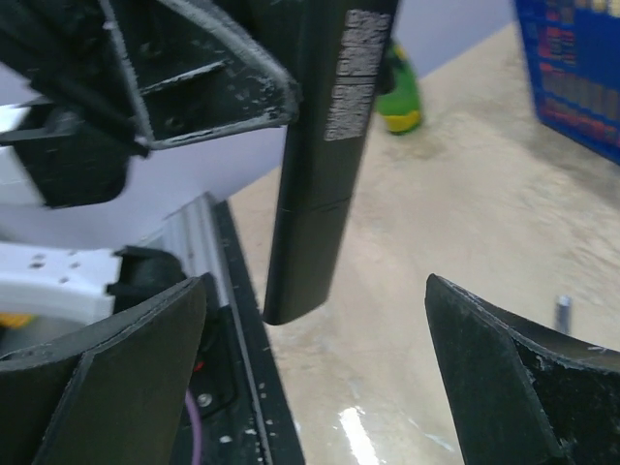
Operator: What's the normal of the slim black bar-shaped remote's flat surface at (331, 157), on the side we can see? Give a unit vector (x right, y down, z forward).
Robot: [0.60, 0.50, -0.62]
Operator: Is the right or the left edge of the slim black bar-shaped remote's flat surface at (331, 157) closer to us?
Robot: the left edge
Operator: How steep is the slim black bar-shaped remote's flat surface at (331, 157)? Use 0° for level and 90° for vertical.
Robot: 83°
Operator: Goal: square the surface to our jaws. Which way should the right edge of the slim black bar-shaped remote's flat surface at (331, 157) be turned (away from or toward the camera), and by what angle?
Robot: turn it 38° toward the camera
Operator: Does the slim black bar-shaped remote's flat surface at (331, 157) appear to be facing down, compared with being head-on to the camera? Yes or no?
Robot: yes
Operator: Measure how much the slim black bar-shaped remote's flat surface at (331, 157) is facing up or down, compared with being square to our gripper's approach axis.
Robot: 10° up
